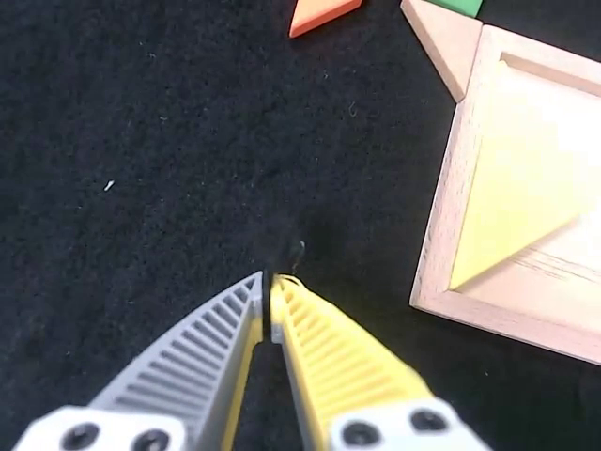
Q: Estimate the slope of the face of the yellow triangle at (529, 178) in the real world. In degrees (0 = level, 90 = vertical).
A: 1°.
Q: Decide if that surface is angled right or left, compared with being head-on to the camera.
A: Right.
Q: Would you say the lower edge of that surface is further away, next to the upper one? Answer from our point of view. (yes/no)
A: No.
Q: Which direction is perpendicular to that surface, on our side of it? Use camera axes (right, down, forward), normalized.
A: x=0.14, y=-0.15, z=-0.98
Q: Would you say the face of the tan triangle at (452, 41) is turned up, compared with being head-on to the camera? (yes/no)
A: Yes.
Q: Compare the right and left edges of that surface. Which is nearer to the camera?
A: The left edge.
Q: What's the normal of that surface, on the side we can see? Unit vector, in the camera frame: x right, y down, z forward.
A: x=0.08, y=-0.12, z=-0.99
